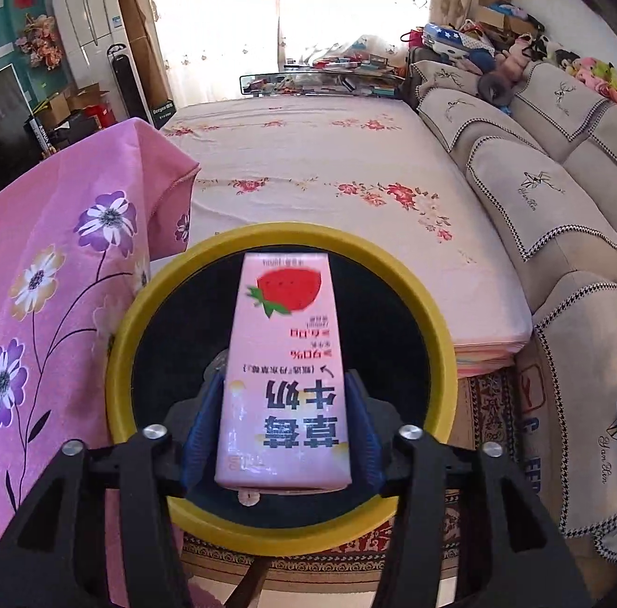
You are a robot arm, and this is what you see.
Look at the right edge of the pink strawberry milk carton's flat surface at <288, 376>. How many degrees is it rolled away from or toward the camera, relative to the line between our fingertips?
0°
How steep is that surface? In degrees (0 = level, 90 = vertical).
11°
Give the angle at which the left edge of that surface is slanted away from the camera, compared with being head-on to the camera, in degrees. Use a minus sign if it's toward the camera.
-2
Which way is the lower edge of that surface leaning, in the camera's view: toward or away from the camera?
toward the camera
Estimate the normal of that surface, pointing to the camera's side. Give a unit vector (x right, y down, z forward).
[0.07, -0.68, -0.73]
